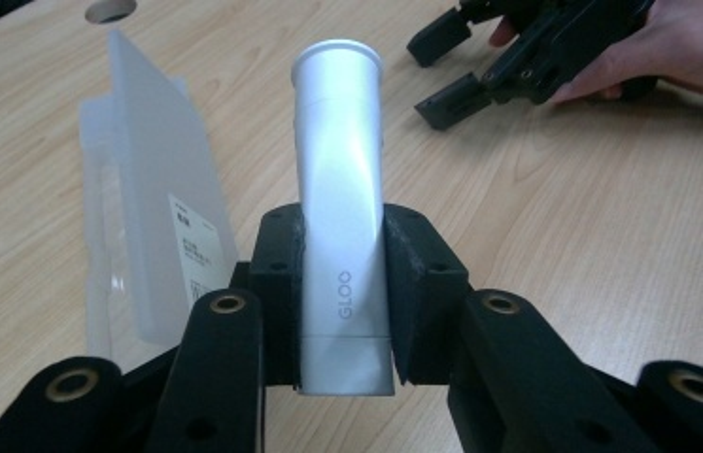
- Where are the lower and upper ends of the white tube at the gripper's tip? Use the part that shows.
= (347, 394) and (337, 40)
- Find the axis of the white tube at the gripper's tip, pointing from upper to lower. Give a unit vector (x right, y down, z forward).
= [0.03, 0.95, -0.30]
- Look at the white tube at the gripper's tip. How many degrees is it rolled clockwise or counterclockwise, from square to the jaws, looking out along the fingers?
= 0 degrees
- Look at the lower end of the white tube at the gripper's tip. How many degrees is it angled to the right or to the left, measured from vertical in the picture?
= right by 2 degrees
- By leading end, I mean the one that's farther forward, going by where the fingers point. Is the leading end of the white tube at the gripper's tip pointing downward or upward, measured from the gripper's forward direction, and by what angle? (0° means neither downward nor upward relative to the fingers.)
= up by 54 degrees
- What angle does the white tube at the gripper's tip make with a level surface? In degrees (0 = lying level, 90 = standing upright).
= 16 degrees
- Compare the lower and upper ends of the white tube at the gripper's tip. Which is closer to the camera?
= lower
